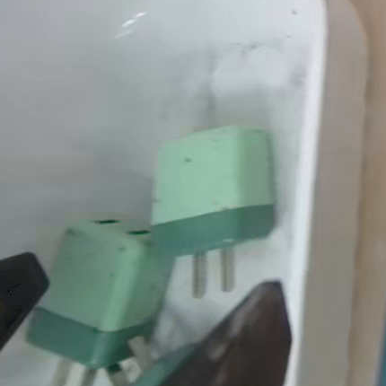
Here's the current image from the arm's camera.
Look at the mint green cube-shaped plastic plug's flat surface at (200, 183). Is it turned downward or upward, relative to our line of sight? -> Upward.
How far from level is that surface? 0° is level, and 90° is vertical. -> 9 degrees.
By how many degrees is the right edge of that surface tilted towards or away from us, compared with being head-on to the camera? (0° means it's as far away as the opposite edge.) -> 35 degrees towards us.
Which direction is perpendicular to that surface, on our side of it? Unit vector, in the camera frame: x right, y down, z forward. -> x=-0.57, y=-0.18, z=-0.80
